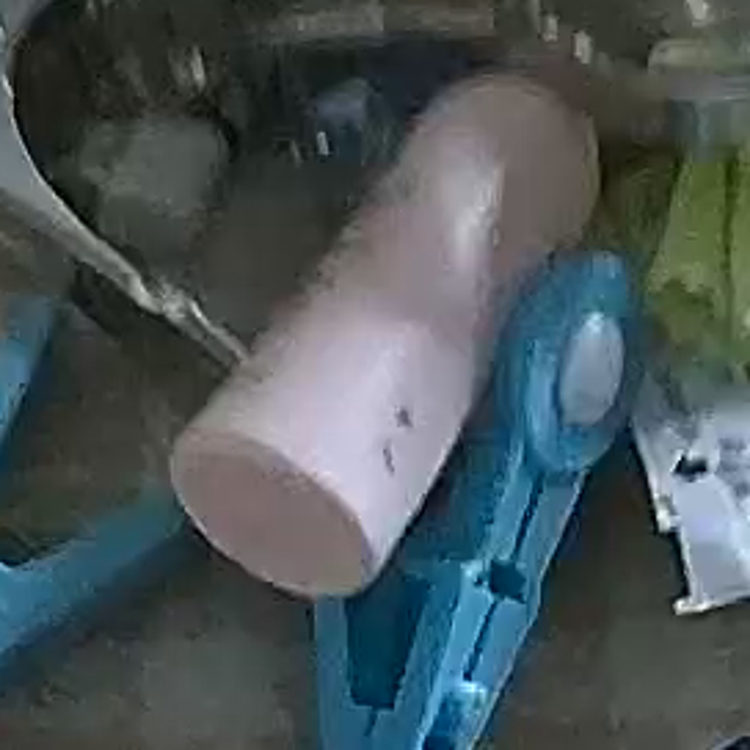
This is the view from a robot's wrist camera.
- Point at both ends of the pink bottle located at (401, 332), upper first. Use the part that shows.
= (538, 83) and (257, 579)
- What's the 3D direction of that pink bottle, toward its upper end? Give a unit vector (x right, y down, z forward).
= (0.42, -0.72, 0.55)
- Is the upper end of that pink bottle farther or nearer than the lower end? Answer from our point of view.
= farther
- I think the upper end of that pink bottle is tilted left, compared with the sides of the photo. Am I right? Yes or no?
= no
